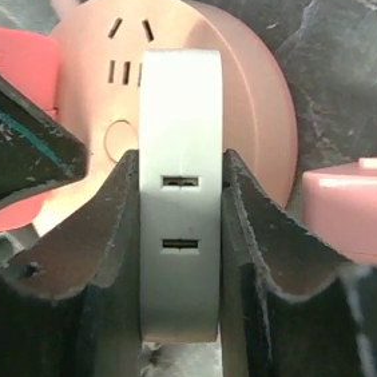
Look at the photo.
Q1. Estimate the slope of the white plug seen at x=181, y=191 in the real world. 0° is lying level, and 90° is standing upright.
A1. 3°

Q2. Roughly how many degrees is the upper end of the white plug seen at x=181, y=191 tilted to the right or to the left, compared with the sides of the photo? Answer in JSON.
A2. {"direction": "none", "degrees": 0}

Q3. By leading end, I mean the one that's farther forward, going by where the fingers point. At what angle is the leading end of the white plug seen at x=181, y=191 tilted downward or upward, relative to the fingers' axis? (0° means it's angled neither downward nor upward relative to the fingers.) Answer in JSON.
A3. {"direction": "up", "degrees": 39}

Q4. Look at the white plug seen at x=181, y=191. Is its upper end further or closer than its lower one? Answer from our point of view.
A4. closer

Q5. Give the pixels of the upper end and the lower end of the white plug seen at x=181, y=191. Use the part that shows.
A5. x=181, y=49 and x=181, y=342

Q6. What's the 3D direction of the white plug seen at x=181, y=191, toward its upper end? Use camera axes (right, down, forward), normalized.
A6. x=0.00, y=-0.99, z=-0.16

